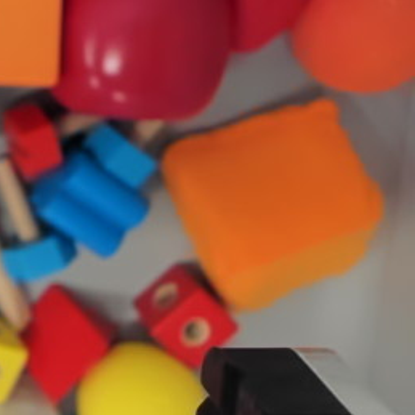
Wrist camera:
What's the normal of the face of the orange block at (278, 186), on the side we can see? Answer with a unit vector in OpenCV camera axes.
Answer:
(0.21, -0.24, -0.95)
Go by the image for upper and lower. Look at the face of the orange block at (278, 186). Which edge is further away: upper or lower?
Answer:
the upper edge
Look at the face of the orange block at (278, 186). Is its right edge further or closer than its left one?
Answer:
further
